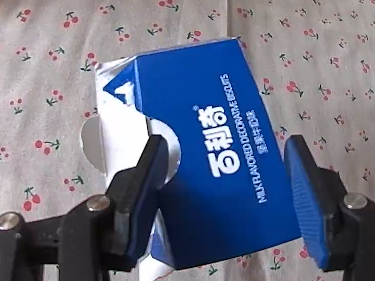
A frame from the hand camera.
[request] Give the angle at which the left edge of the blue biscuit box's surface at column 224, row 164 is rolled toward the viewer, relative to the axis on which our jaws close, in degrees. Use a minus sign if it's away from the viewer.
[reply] 2
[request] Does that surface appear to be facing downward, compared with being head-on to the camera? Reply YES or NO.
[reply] NO
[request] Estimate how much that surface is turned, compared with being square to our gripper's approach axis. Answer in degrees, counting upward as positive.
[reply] 44
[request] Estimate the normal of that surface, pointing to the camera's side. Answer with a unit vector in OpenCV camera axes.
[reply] x=-0.06, y=-0.26, z=-0.96
